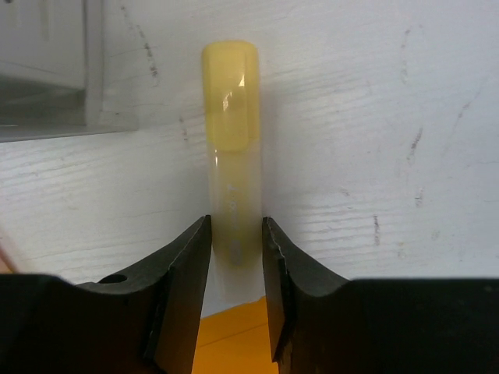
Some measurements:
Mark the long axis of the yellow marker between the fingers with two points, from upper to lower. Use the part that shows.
(232, 41) and (238, 302)

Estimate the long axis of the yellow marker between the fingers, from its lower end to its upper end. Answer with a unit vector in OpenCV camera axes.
[-0.01, -0.97, -0.22]

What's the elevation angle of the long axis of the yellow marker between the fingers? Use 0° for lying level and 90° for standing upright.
2 deg

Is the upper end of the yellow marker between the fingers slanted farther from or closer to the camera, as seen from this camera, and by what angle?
13 deg closer to the camera

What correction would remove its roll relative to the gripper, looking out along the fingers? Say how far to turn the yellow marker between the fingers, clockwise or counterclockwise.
Turn it 2 deg clockwise

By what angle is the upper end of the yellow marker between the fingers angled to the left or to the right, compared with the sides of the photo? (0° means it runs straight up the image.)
1 deg to the left

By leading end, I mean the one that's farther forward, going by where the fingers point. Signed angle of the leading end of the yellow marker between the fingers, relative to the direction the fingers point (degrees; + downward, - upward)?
-53

